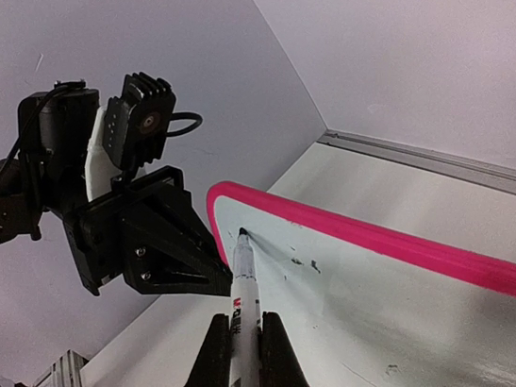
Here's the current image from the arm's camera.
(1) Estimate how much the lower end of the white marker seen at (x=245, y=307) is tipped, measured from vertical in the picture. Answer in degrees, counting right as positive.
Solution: 1
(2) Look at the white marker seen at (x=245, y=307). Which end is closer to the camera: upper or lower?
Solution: Lower
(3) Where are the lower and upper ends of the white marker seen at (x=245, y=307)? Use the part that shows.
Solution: (x=246, y=386) and (x=243, y=228)
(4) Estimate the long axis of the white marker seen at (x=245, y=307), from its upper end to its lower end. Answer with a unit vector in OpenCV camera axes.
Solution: [0.05, 0.38, -0.92]
